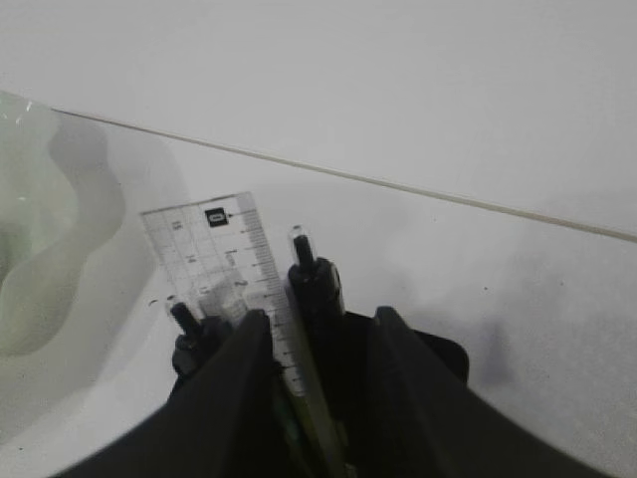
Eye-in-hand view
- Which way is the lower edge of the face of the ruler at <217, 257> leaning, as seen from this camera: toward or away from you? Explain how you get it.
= Normal (right, down, forward): x=-0.02, y=0.47, z=-0.88
Result: away
